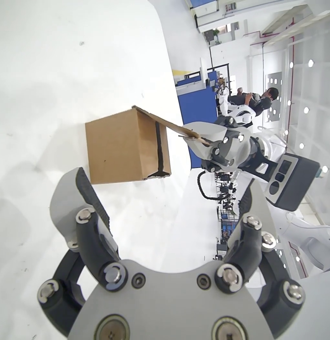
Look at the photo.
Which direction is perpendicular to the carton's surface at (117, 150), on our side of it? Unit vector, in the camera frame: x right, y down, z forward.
x=-0.39, y=0.03, z=-0.92

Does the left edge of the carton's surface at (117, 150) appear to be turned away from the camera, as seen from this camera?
Yes

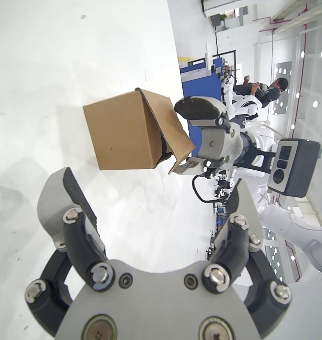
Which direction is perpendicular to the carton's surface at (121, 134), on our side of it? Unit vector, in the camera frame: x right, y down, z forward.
x=-0.31, y=0.32, z=-0.90

